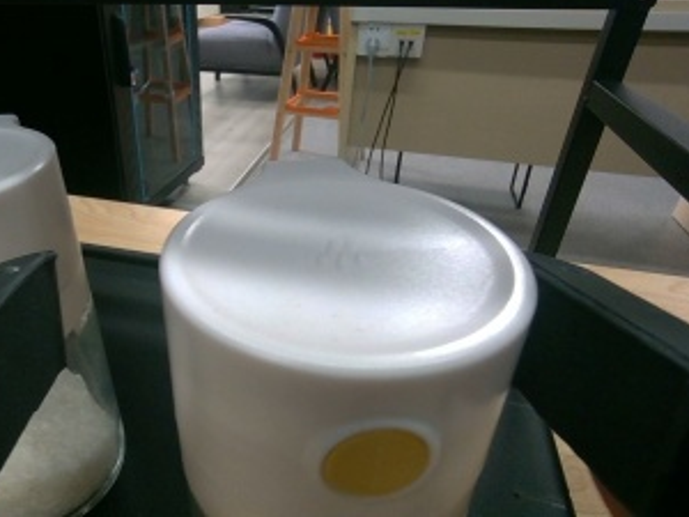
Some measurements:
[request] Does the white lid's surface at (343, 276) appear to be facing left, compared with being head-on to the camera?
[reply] No
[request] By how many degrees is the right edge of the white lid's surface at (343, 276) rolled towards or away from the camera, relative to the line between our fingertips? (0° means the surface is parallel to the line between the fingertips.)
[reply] 1 degree towards
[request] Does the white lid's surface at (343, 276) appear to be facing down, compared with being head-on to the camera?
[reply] No
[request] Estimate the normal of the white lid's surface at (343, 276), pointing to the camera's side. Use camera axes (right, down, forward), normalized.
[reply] [0.10, -0.84, -0.53]
